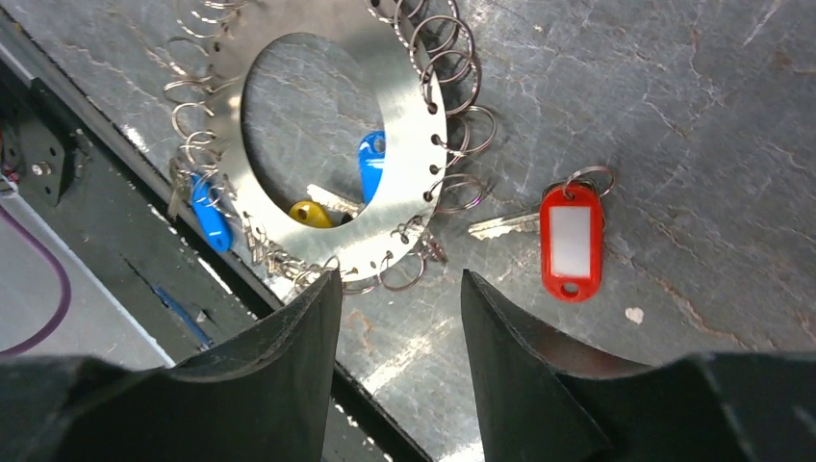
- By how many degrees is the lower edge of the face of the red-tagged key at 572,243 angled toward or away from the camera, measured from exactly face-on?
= 25° away
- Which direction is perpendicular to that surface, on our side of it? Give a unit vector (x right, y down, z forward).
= x=-0.43, y=0.40, z=-0.81
